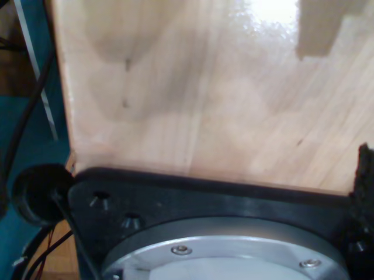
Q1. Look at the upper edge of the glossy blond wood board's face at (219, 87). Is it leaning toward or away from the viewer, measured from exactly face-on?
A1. toward

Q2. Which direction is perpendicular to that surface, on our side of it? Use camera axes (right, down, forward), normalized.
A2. x=-0.03, y=0.68, z=-0.73

